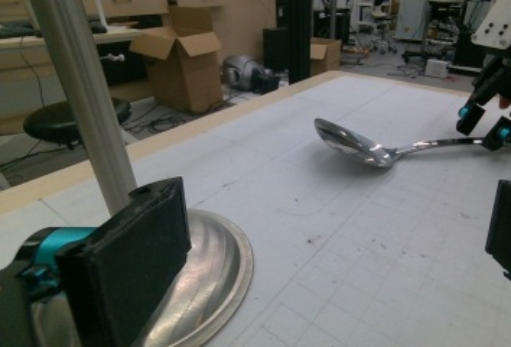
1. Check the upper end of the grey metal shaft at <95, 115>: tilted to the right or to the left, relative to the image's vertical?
Left.
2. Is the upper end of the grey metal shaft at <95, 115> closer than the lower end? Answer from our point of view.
Yes.
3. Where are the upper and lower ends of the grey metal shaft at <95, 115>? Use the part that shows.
<55, 0> and <127, 209>
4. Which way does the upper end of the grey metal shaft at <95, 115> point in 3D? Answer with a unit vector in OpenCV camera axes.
[-0.09, -0.88, -0.47]
